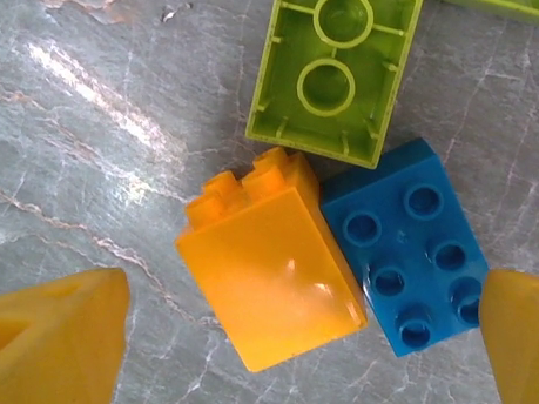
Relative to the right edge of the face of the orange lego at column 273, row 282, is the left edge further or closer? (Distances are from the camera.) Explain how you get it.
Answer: Normal (right, down, forward): x=-0.14, y=0.33, z=-0.93
Result: Further.
